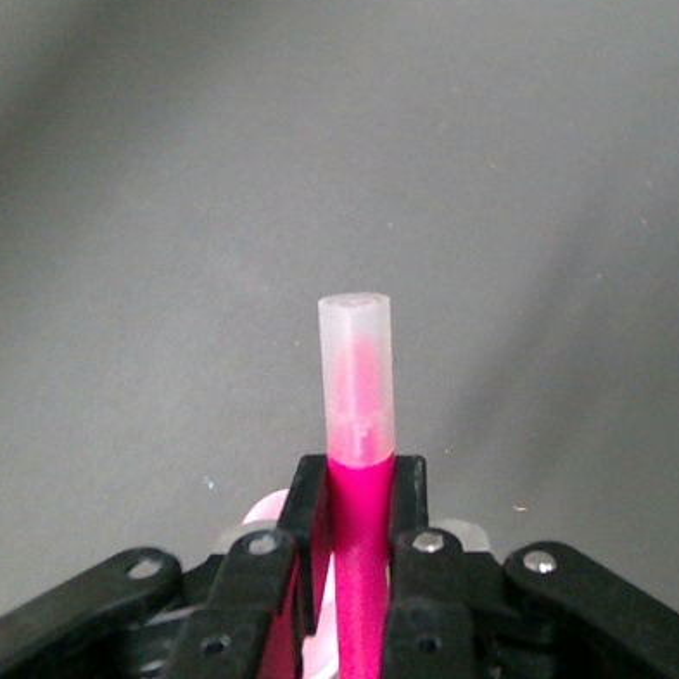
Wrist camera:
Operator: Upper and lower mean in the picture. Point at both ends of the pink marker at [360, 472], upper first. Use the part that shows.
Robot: [357, 294] and [363, 678]
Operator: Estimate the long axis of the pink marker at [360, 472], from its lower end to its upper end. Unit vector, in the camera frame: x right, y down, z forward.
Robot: (-0.02, -0.96, -0.29)
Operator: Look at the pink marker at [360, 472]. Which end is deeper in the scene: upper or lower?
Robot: lower
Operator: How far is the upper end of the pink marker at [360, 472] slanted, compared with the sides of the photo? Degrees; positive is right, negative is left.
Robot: -1
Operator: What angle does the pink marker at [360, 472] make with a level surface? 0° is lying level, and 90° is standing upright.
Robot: 16 deg
